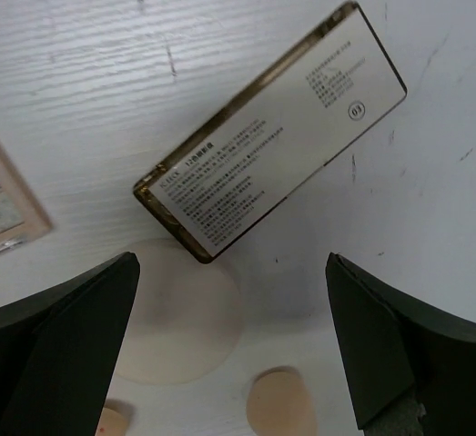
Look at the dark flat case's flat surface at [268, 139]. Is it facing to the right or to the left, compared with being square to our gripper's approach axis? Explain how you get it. Normal (right, down, forward): x=0.15, y=0.29, z=-0.95
Fingers: x=0.02, y=-0.77, z=0.64
Result: Right.
